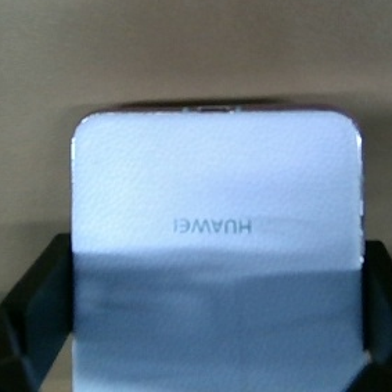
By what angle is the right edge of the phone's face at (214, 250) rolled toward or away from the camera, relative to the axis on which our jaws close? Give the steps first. Normal (right, down, forward): [-0.14, 0.18, -0.97]
Line between the fingertips: [0.99, 0.00, -0.11]
Result: 1 degree toward the camera
